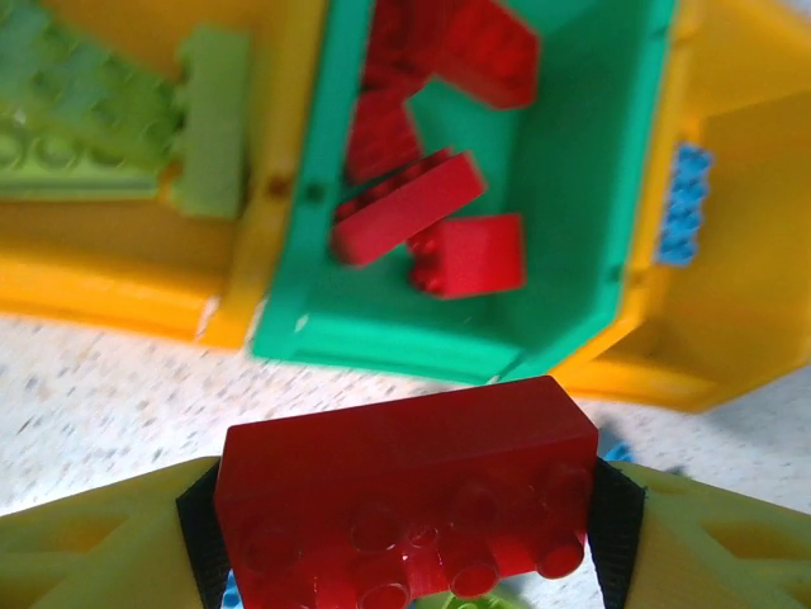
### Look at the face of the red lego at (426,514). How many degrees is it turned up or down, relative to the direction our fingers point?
8° up

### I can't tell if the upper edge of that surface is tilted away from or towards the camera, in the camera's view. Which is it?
towards

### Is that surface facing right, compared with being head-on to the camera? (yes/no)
yes

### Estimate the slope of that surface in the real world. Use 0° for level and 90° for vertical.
14°

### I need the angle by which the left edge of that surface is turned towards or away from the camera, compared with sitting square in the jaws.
11° towards

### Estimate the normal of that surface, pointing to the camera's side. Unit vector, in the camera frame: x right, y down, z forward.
(0.18, 0.32, -0.93)

